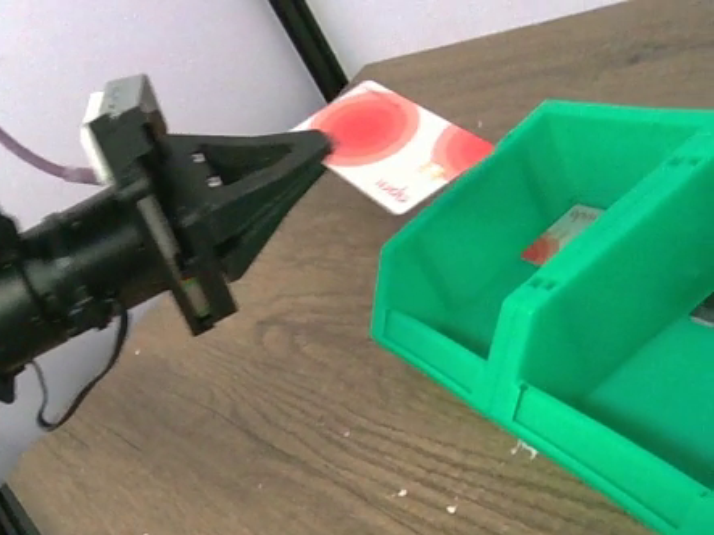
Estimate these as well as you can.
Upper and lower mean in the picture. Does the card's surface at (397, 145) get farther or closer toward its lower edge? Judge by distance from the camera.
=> closer
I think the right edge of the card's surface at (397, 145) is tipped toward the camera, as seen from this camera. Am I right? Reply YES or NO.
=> YES
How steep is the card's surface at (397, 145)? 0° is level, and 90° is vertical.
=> 23 degrees
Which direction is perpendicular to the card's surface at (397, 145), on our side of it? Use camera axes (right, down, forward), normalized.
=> (-0.13, -0.64, -0.76)
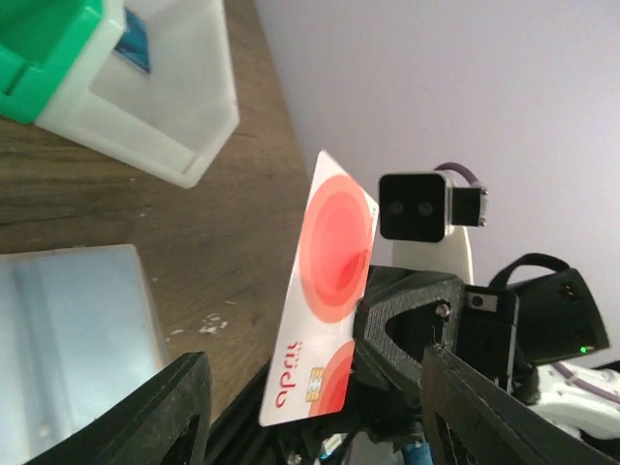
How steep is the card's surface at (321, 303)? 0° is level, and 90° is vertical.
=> 24 degrees
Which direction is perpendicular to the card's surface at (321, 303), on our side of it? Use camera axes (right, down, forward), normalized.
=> (0.81, 0.07, -0.58)
